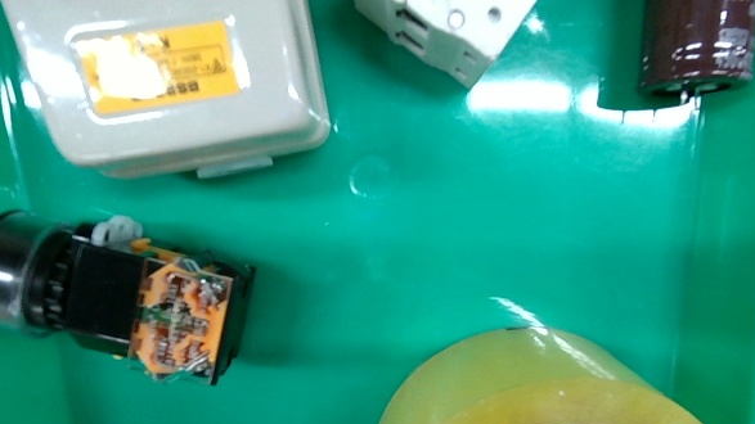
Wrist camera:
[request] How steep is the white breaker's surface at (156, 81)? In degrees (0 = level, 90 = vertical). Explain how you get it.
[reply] Normal (right, down, forward): [0.05, 0.13, -0.99]
Up: [0.00, 0.06, -1.00]
Result: 5 degrees
